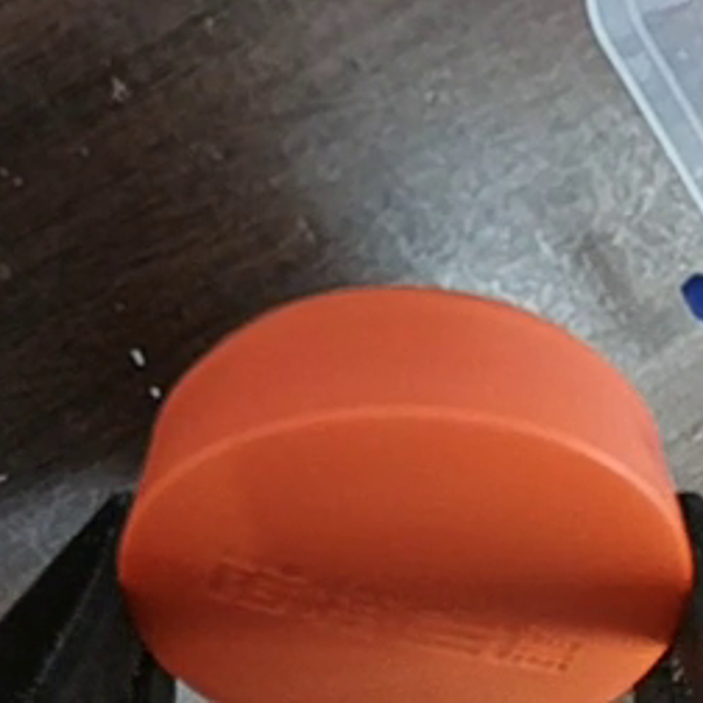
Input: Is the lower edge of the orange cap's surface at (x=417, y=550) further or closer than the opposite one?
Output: further
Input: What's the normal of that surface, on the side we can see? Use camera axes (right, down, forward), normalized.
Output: [-0.06, 0.56, -0.83]
